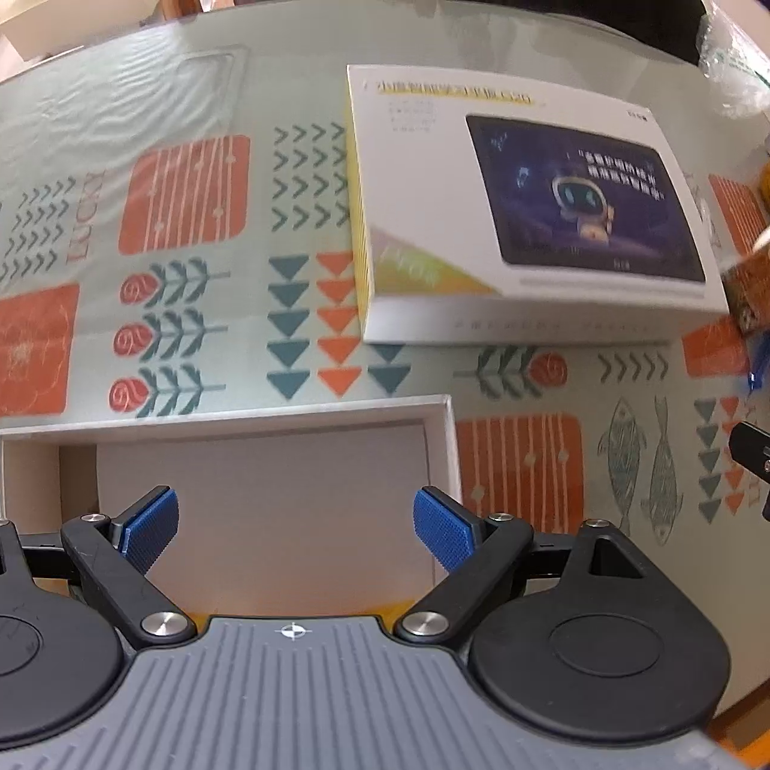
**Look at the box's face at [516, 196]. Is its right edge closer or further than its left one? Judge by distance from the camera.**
further

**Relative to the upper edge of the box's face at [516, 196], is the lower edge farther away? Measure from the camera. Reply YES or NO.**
NO

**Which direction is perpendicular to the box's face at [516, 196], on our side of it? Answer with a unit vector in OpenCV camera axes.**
x=0.09, y=-0.19, z=-0.98

